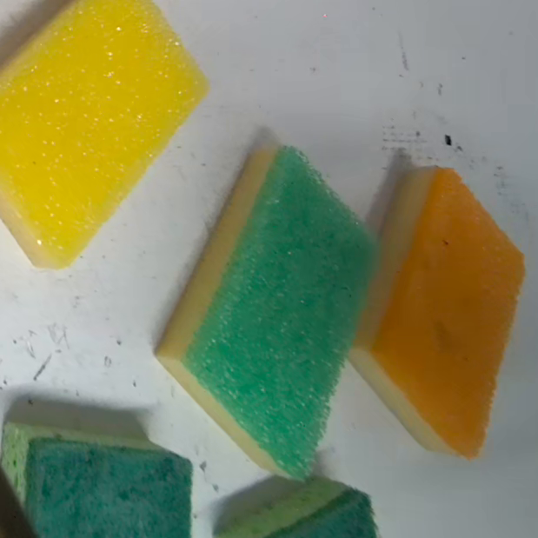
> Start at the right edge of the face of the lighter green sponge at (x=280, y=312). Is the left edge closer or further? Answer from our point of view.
Closer
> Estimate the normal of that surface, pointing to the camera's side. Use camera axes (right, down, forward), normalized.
x=0.79, y=-0.03, z=-0.61
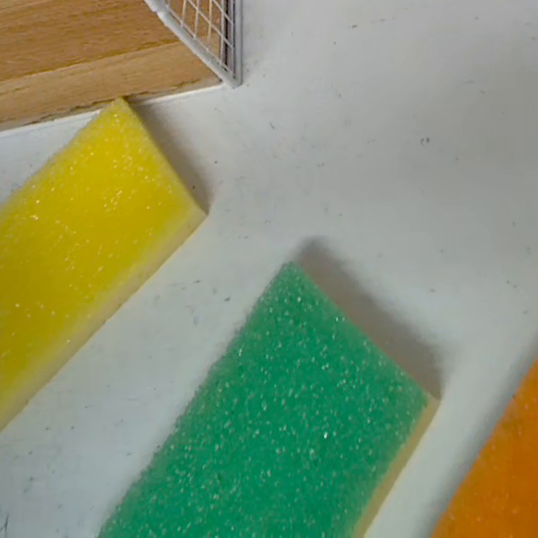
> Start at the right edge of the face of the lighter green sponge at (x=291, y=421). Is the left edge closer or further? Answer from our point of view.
Further
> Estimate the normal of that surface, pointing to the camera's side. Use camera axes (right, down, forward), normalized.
x=-0.33, y=-0.15, z=-0.93
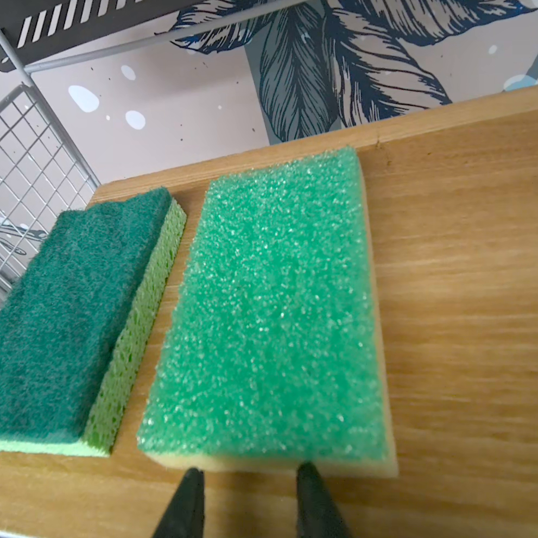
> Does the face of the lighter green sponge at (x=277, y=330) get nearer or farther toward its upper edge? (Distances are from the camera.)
Farther
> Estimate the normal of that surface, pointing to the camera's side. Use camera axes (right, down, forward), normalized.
x=-0.27, y=-0.62, z=-0.74
